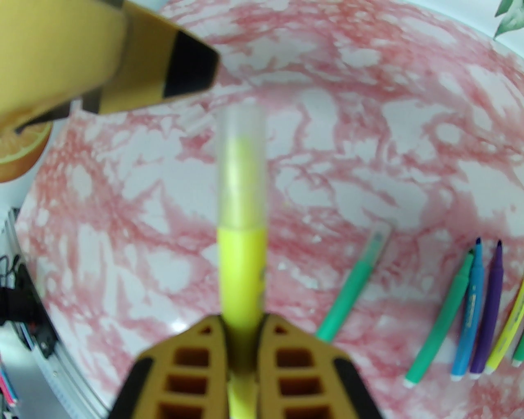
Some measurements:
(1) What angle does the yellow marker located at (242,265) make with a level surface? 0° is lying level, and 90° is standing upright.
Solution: 24°.
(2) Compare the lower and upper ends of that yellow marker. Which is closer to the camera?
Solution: Upper.
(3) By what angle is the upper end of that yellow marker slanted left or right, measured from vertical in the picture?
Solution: 0°.
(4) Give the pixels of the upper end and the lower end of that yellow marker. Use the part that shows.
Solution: (242,104) and (243,418)
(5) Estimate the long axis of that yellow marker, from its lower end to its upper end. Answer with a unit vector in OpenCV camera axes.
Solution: (0.01, -0.99, -0.14)
